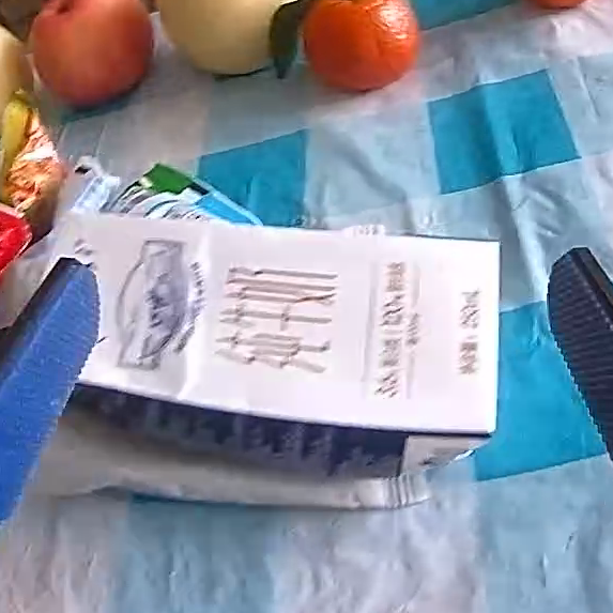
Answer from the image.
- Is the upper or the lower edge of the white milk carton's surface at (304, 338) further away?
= Upper
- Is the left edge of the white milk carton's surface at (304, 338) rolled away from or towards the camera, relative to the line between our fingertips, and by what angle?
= Away by 4°
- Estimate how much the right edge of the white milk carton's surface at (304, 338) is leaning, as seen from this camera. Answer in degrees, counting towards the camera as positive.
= 6
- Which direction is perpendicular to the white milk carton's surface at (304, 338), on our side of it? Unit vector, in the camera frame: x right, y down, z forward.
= [-0.09, -0.34, -0.94]
